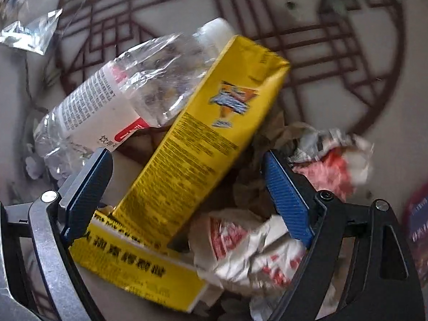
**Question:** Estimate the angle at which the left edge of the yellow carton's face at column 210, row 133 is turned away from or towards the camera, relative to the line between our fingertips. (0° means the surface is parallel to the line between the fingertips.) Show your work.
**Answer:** Normal (right, down, forward): (-0.07, 0.08, -0.99)
Line between the fingertips: (0.99, -0.02, 0.13)
Result: 11° away.

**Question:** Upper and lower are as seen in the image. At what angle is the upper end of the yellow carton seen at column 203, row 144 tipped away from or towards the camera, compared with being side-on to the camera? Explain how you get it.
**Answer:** Ends: upper column 262, row 45; lower column 136, row 237
Axis, lower to upper (right, down, forward): (0.54, -0.83, -0.10)
Result: 5° towards.

